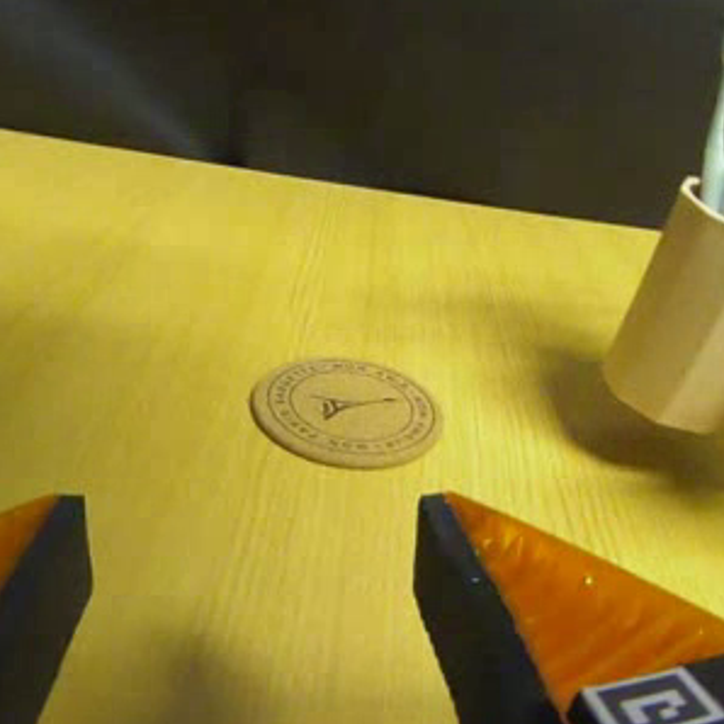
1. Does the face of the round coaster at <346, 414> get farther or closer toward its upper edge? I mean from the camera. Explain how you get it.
Normal (right, down, forward): [0.18, -0.82, -0.55]
Result: Farther
